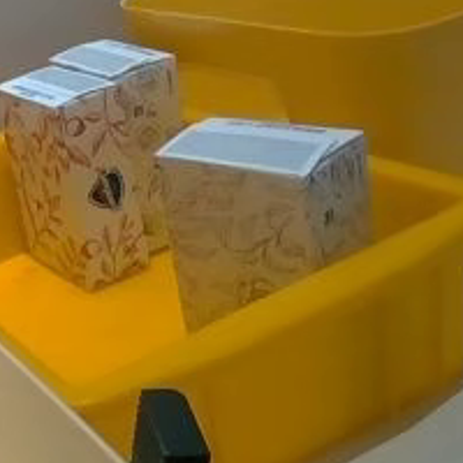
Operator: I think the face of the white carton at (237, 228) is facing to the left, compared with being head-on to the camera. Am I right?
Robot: Yes
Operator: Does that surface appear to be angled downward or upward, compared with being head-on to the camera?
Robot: Down
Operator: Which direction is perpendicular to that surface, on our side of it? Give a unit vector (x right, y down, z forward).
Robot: [-0.58, 0.47, -0.67]
